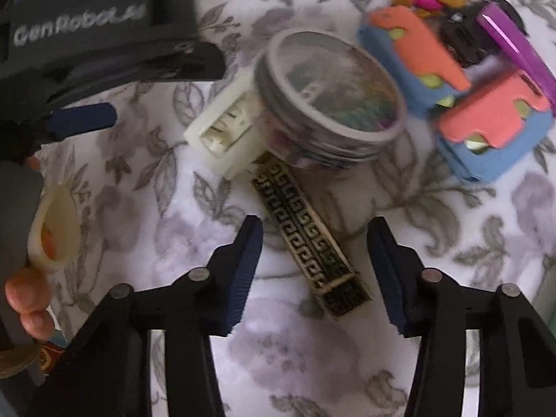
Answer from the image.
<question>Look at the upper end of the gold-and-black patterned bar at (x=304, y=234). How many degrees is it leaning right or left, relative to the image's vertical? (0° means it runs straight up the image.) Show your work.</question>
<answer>Ends: upper (x=257, y=157); lower (x=355, y=309)
Result: Left by 33°.</answer>
